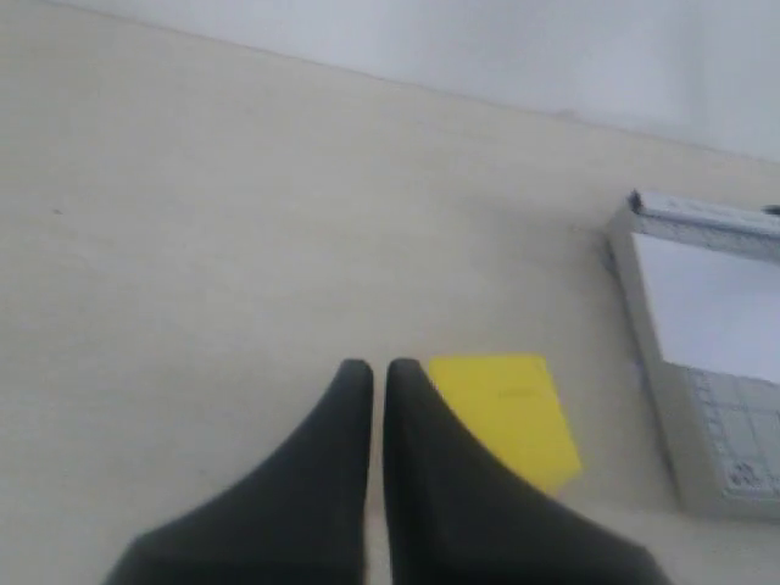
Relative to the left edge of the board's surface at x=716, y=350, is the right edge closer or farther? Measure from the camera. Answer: farther
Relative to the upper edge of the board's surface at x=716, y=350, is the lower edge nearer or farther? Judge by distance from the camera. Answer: nearer
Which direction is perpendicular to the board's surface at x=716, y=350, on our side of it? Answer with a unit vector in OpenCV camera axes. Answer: (0.18, -0.61, -0.77)
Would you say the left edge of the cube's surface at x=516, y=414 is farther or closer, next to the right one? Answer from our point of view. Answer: closer
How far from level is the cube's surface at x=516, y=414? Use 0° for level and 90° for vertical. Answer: 1°
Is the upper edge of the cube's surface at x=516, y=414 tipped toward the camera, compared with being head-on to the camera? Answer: no
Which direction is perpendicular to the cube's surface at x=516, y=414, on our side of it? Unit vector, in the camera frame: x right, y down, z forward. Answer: (0.17, -0.59, -0.79)
